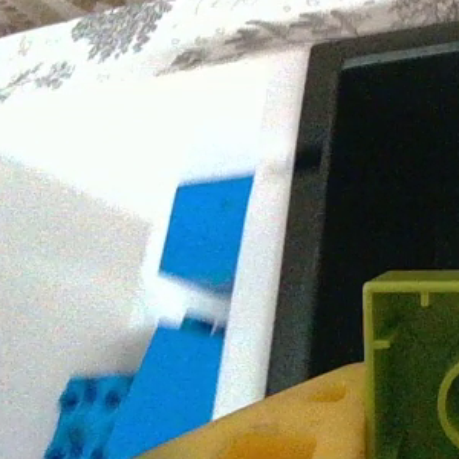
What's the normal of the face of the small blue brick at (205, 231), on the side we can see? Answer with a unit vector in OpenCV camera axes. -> [-0.57, -0.34, -0.74]
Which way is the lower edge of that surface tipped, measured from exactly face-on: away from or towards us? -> Towards.
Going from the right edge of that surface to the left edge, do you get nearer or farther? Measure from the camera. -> Farther.
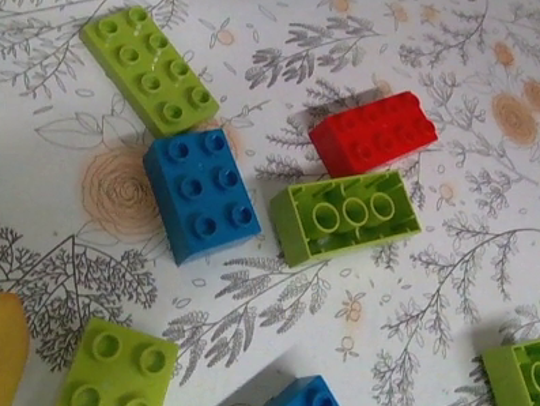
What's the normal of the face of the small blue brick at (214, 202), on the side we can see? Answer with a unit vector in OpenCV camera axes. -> [0.39, -0.32, -0.86]
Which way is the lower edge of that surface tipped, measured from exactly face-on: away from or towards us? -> Towards.
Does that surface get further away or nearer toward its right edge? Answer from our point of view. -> Further away.
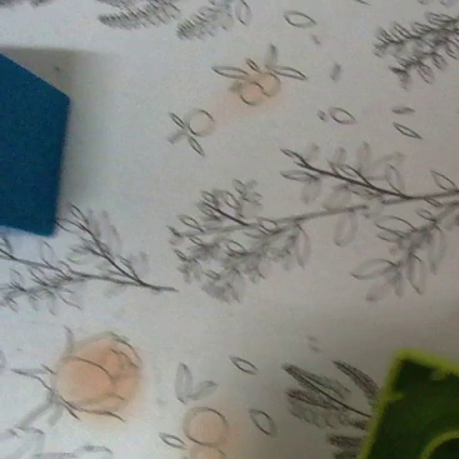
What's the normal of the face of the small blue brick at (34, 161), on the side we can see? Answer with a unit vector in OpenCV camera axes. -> [0.91, 0.06, -0.42]
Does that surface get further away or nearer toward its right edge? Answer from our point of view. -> Further away.
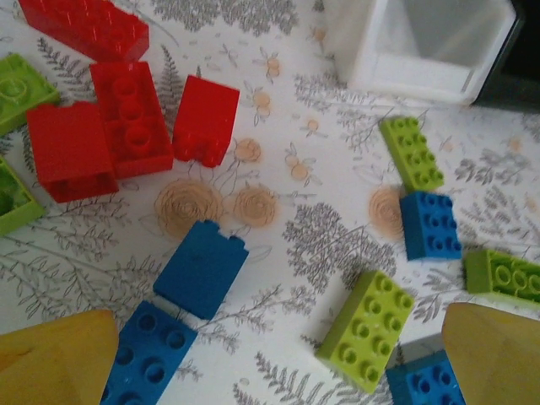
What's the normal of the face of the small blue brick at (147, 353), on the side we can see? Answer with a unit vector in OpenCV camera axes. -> [0.31, -0.40, -0.86]
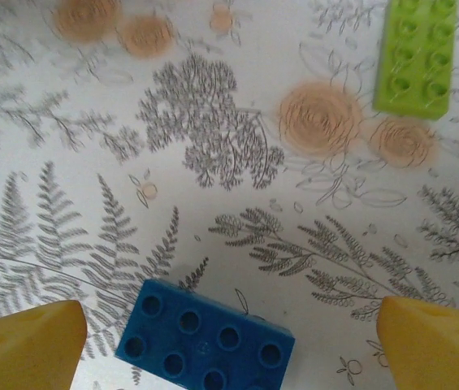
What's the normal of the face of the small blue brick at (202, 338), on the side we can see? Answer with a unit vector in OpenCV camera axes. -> [-0.07, -0.23, -0.97]
